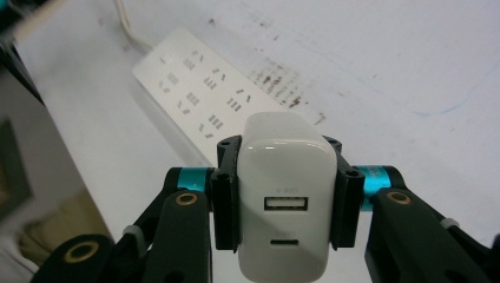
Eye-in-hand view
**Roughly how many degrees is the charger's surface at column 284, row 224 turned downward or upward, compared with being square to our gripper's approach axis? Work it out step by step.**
Normal (right, down, forward): [-0.02, 0.27, -0.96]
Fingers: [-0.01, -0.31, 0.95]
Result: 2 deg up.

